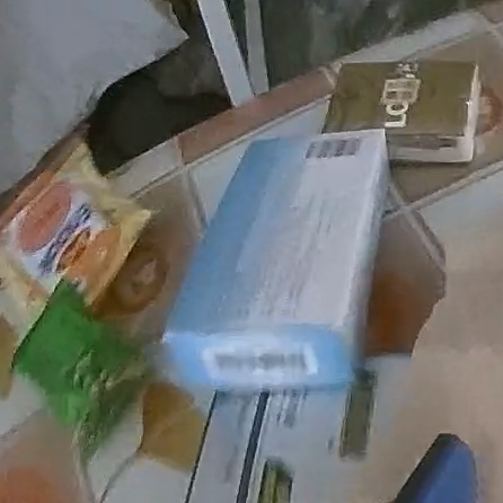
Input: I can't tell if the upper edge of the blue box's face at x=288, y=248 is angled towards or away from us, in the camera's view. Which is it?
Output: away from us
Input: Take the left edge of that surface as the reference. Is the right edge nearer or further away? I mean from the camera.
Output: nearer
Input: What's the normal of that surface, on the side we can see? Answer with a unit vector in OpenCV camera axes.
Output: [-0.27, -0.76, -0.58]
